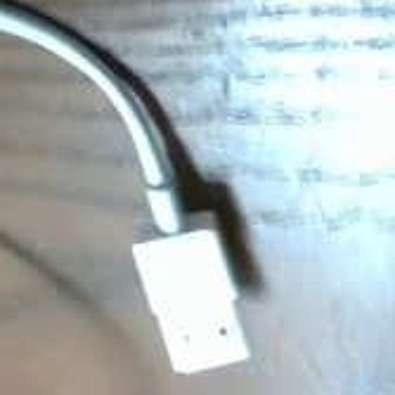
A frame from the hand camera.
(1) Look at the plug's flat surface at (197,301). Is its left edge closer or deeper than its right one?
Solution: Deeper
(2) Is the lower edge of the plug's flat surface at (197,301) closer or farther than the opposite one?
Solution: Farther
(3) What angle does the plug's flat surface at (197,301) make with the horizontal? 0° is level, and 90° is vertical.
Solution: 10 degrees
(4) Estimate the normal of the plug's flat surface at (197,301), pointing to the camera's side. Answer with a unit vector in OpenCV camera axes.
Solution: x=-0.13, y=0.60, z=-0.79
